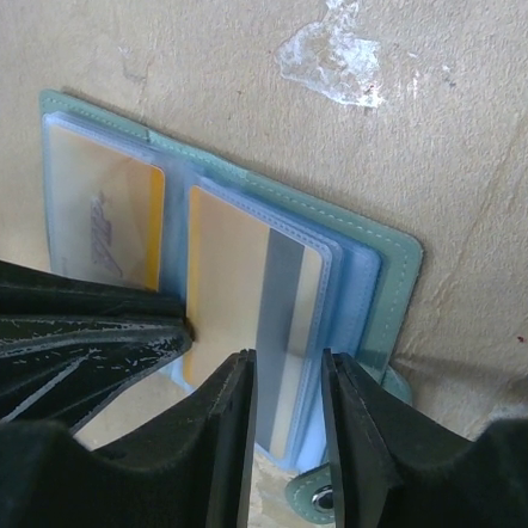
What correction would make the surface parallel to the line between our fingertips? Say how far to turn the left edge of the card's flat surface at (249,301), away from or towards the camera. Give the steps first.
Normal (right, down, forward): (-0.62, 0.34, -0.70)
Line between the fingertips: (1.00, 0.00, -0.05)
Result: Turn it towards the camera by 36°.
